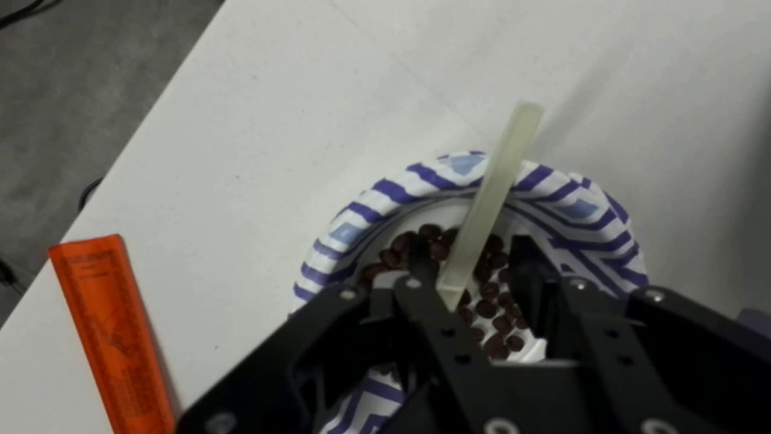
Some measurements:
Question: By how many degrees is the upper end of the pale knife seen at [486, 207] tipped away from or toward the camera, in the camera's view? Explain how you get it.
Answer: Ends: upper [533, 102]; lower [441, 307]
Axis, lower to upper (right, down, forward): (0.25, -0.82, -0.51)
Result: Toward by 27°

